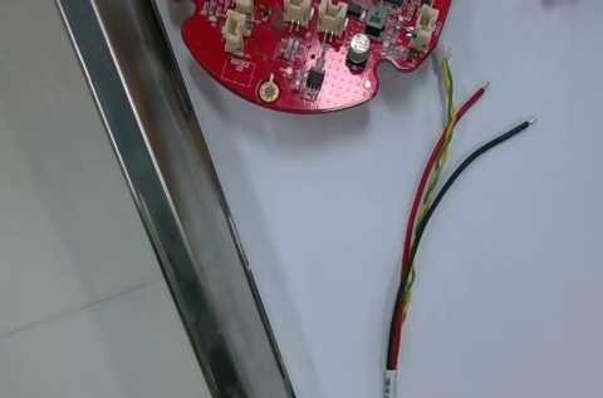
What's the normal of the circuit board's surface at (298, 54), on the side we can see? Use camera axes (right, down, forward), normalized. x=-0.05, y=-0.24, z=-0.97
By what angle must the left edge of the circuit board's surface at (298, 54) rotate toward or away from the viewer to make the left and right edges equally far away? Turn it toward the viewer by 4°.
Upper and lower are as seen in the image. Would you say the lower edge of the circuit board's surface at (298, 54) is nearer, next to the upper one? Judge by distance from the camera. Yes.
